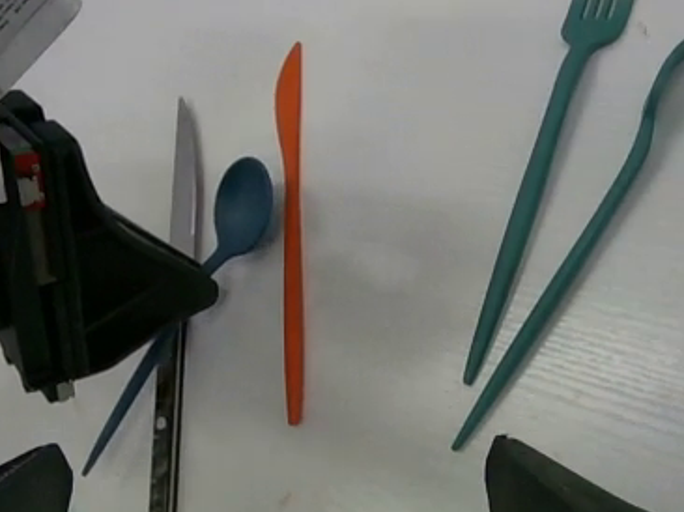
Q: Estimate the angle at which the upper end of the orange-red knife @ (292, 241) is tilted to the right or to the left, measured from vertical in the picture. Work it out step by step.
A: Ends: upper (288, 44); lower (296, 425)
Result: 1° to the left.
